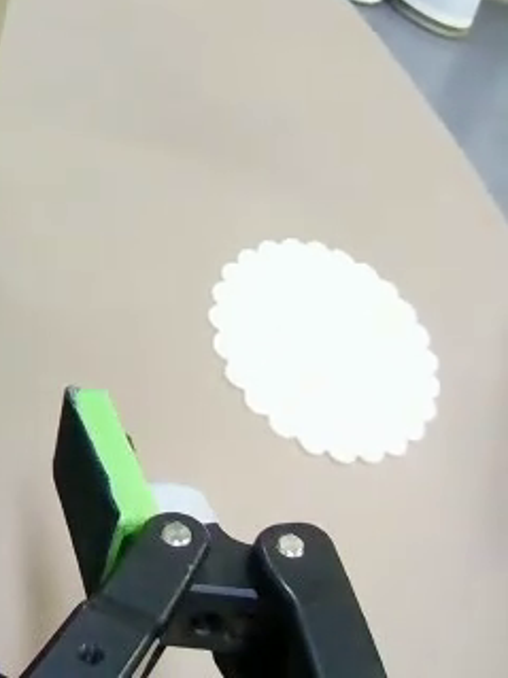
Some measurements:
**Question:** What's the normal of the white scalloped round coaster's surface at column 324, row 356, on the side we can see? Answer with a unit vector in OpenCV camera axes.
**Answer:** [0.38, -0.60, -0.70]

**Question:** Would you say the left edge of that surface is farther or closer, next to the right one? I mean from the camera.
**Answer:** closer

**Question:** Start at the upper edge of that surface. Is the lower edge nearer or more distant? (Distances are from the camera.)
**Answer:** nearer

